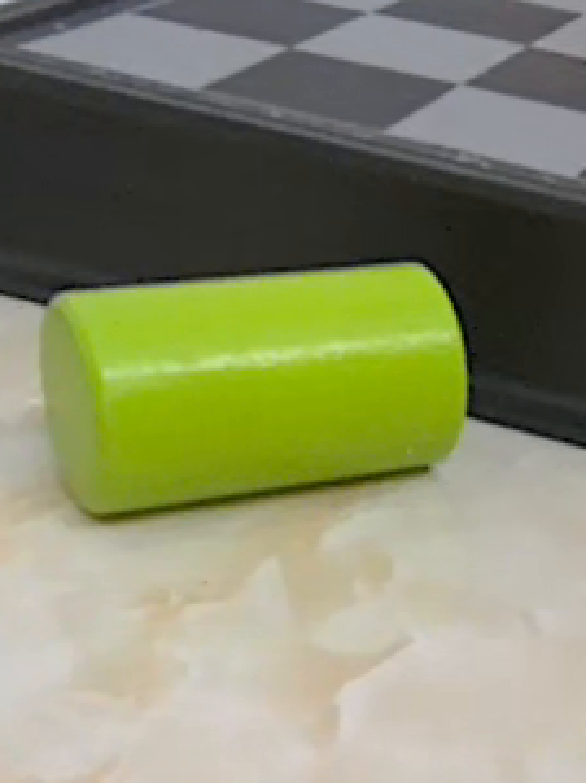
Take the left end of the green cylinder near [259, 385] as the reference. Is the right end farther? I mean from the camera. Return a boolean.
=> True
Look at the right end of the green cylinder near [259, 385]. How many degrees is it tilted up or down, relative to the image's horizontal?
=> Up by 6 deg
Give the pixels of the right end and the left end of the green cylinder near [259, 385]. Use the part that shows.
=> [465, 362] and [44, 410]
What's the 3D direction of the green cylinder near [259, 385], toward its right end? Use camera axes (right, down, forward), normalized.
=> x=0.94, y=-0.12, z=0.32
